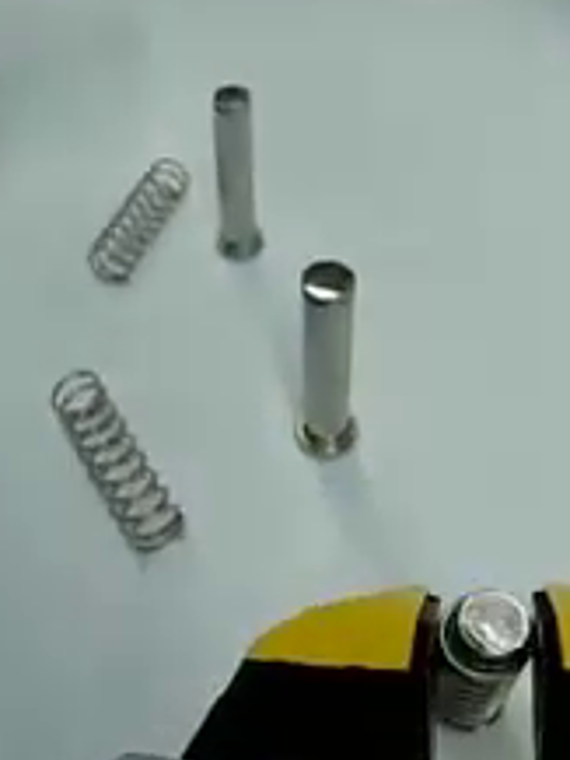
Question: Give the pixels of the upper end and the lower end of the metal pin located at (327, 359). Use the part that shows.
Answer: (331, 261) and (326, 456)

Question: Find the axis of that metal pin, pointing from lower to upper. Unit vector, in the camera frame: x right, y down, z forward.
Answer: (-0.02, -0.62, -0.78)

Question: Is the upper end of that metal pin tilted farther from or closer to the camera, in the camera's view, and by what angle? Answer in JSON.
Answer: {"direction": "closer", "degrees": 51}

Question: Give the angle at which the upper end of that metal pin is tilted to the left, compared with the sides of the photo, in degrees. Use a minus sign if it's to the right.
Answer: -1

